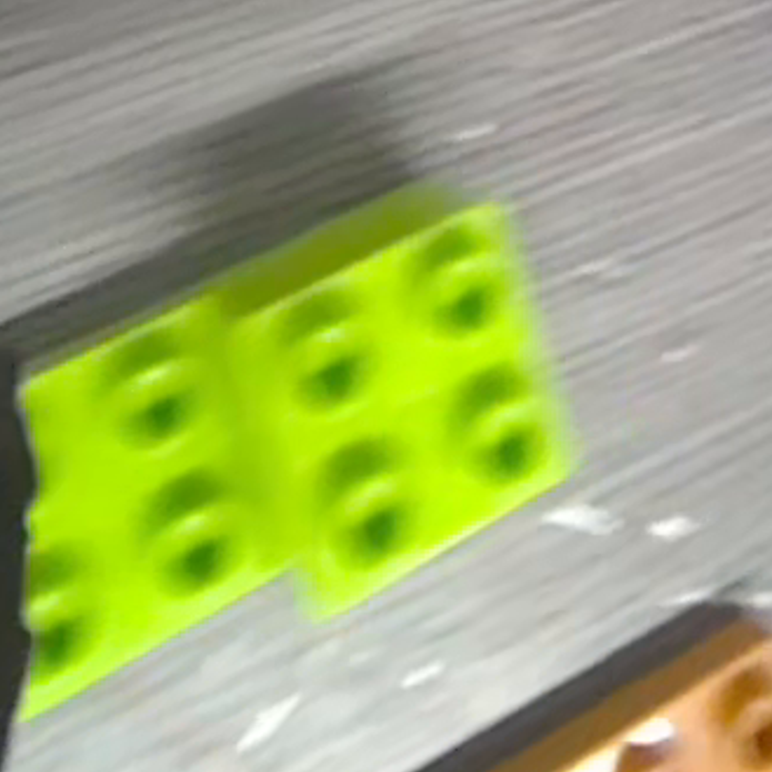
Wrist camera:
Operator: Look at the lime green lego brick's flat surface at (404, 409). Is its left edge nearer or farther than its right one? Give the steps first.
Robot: Normal (right, down, forward): (0.30, 0.16, -0.94)
Result: nearer
